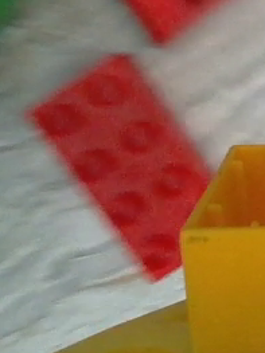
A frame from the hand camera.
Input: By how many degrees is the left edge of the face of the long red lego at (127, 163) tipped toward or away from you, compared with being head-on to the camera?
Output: 13 degrees away
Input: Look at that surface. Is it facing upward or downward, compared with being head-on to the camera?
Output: down
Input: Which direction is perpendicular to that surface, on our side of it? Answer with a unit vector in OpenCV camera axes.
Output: (-0.21, 0.20, -0.96)
